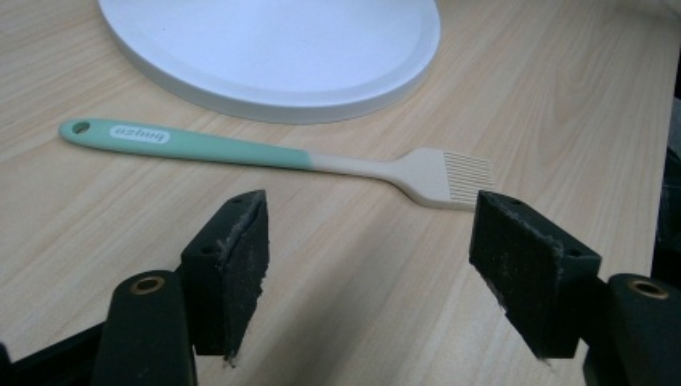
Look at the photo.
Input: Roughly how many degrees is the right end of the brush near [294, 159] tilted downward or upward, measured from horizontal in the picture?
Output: 8° down.
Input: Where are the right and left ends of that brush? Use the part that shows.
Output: [492, 185] and [60, 127]
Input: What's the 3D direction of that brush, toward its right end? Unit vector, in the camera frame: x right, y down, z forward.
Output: x=0.98, y=0.12, z=0.16
